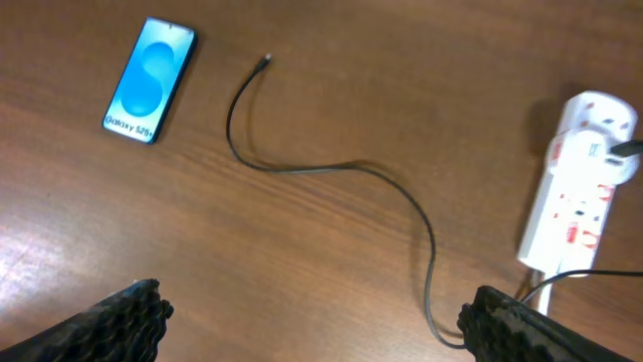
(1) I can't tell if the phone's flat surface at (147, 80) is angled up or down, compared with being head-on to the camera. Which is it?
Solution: Up
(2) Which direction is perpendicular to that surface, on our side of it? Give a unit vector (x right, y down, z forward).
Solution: [-0.07, -0.15, -0.99]
